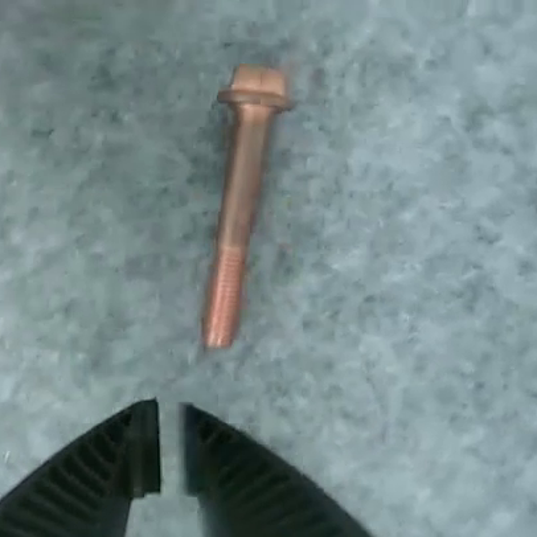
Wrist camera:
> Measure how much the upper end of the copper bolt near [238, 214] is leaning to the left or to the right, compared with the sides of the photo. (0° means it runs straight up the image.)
9 degrees to the right
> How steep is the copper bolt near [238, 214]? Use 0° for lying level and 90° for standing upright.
5 degrees
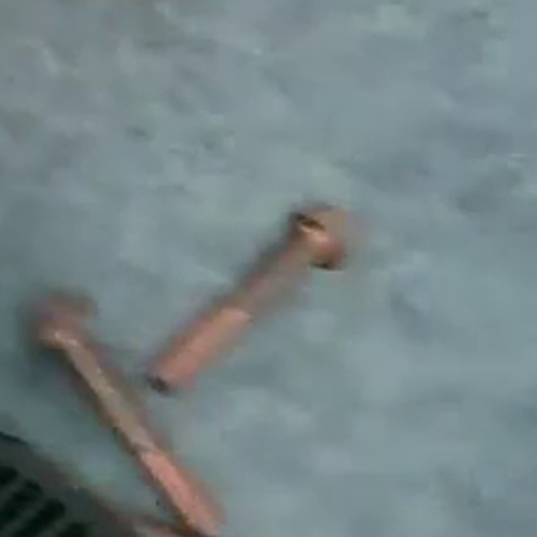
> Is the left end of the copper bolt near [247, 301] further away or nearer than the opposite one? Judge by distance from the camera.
nearer
